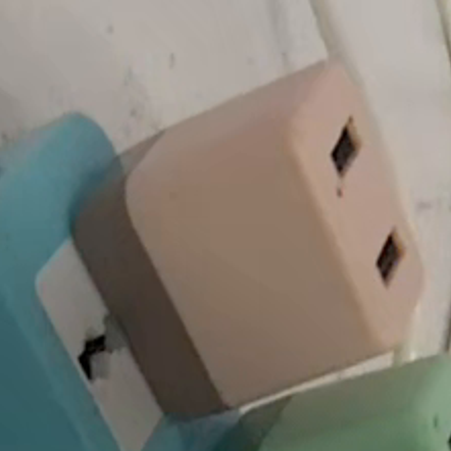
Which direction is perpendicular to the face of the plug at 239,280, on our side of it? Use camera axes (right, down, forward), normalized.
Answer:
[-0.34, 0.44, -0.83]
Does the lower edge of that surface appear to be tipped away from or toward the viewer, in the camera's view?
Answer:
away
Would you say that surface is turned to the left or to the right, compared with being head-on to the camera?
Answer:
left
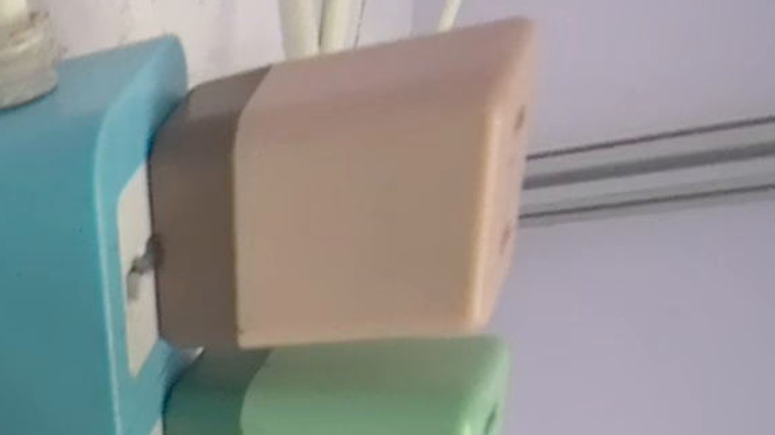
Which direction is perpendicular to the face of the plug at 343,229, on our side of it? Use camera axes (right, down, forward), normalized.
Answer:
[-0.13, 0.42, -0.90]
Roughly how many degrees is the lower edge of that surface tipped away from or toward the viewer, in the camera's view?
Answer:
25 degrees away
